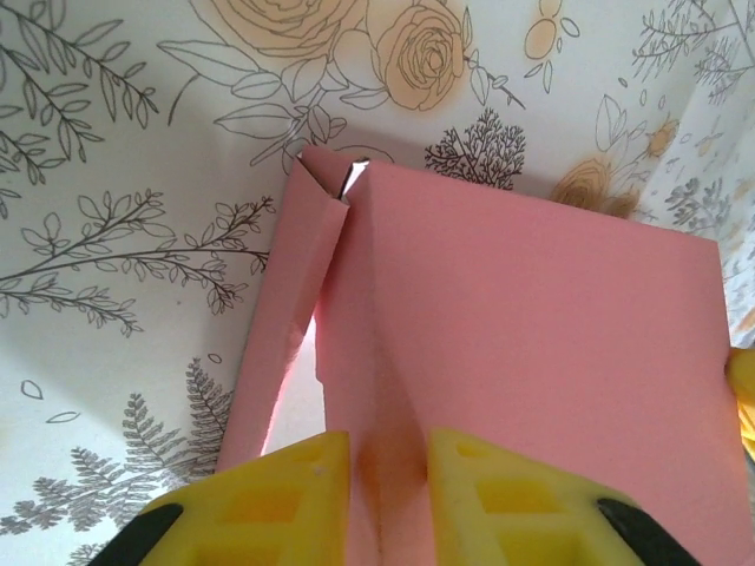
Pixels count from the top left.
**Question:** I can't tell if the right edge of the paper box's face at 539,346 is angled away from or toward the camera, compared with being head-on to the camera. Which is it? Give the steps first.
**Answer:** Normal (right, down, forward): x=0.55, y=-0.12, z=-0.83
Result: Away from the camera.

